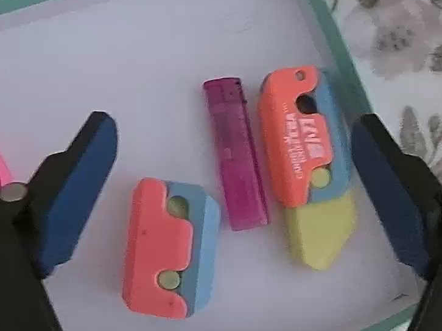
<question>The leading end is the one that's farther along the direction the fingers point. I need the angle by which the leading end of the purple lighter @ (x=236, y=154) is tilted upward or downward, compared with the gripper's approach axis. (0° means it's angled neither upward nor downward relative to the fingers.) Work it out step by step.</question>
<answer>Ends: upper (x=222, y=77); lower (x=250, y=230)
Axis, lower to upper (right, down, forward): [-0.17, -0.98, 0.09]
Fingers: [0.02, -0.61, 0.79]
Result: 47 degrees up</answer>
